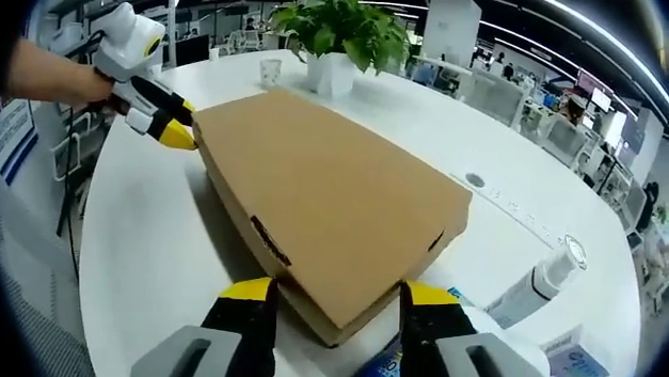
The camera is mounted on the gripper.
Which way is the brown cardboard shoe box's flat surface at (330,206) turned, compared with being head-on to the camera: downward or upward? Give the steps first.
Normal (right, down, forward): [0.07, -0.74, -0.67]
Result: up

